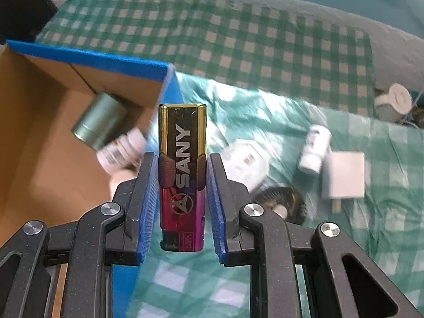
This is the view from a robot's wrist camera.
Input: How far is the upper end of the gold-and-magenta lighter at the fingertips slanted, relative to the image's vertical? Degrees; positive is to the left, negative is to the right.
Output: -2
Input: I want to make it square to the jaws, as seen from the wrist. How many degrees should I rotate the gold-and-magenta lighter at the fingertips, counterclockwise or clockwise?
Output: Turn it 2 degrees counterclockwise.
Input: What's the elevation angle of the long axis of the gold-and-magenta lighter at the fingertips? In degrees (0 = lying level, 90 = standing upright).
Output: 24 degrees.
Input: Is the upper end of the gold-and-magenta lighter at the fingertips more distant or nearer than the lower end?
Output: Nearer.
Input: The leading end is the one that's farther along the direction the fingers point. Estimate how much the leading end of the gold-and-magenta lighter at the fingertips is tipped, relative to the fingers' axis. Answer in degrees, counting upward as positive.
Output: 74
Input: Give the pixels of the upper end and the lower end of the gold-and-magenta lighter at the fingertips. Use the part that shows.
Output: column 186, row 103 and column 180, row 251
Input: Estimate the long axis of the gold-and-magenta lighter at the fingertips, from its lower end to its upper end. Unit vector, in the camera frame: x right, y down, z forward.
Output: x=0.05, y=-0.98, z=-0.22
